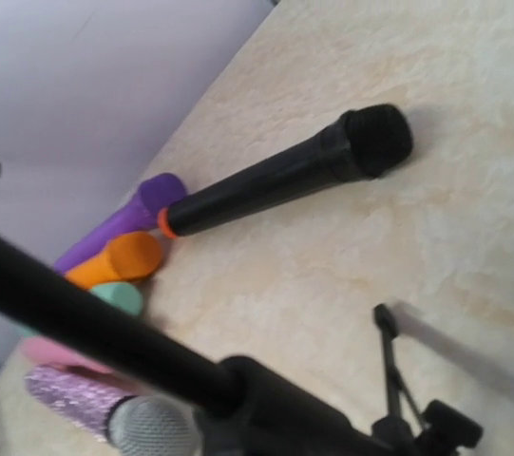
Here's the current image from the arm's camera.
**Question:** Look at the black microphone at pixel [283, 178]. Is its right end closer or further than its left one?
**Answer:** closer

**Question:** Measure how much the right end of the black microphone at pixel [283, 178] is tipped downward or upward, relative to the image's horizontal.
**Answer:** 23° upward

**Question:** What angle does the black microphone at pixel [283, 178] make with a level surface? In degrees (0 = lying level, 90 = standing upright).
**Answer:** 4°

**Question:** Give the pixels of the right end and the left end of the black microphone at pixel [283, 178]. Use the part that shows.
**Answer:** [409, 126] and [160, 229]

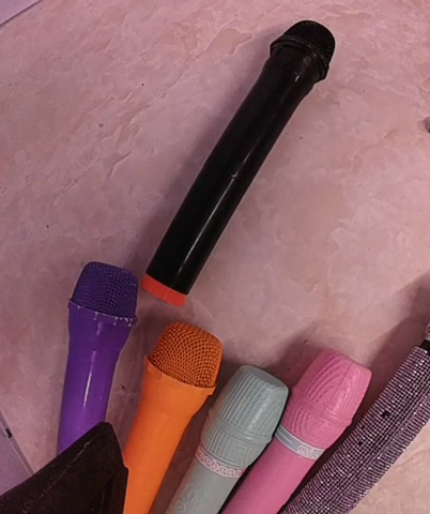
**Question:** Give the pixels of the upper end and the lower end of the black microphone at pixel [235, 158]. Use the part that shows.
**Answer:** [320, 24] and [159, 297]

